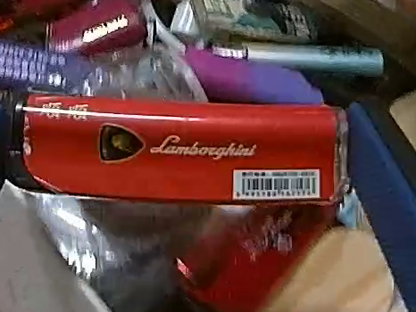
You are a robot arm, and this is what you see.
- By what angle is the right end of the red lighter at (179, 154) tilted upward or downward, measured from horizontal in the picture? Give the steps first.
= Ends: right (345, 158); left (13, 139)
Result: Down by 3°.
